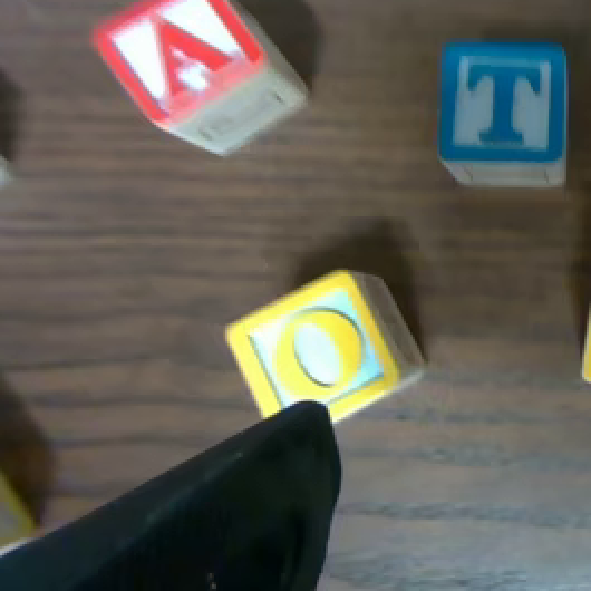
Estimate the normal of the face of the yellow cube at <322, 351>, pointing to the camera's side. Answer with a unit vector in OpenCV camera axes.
[-0.34, -0.02, -0.94]
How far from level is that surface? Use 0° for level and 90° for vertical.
1 degree
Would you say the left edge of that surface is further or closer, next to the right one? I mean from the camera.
further
